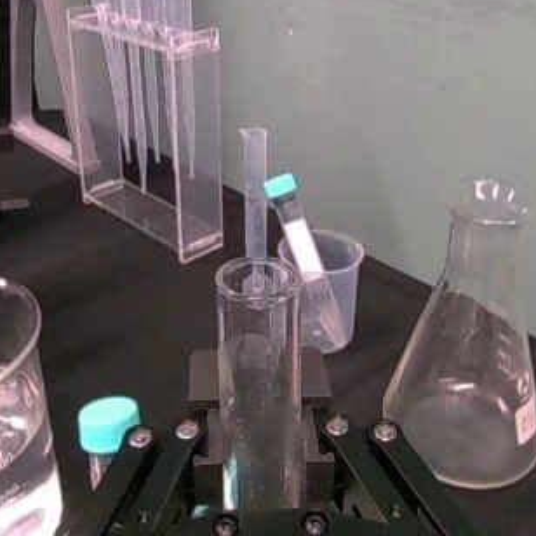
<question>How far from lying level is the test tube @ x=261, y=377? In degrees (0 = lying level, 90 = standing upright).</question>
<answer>76 deg</answer>
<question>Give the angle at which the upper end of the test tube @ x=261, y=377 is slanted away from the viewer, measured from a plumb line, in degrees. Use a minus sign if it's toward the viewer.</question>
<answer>14</answer>
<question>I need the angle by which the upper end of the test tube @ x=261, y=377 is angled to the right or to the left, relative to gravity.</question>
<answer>0 deg</answer>
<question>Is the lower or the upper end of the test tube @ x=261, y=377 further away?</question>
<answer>lower</answer>
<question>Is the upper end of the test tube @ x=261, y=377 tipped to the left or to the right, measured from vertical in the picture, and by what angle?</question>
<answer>0 deg</answer>
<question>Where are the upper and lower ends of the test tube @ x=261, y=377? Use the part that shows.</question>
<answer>x=261, y=258 and x=261, y=510</answer>
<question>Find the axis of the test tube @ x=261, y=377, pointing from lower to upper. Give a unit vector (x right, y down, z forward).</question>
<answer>(0.00, -0.95, -0.32)</answer>
